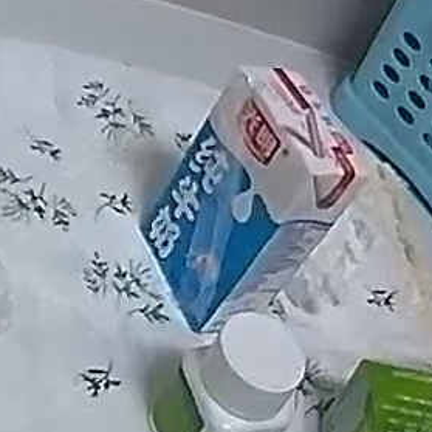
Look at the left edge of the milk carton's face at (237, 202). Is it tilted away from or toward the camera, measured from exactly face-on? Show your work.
Normal (right, down, forward): [-0.73, 0.04, -0.69]
Result: away
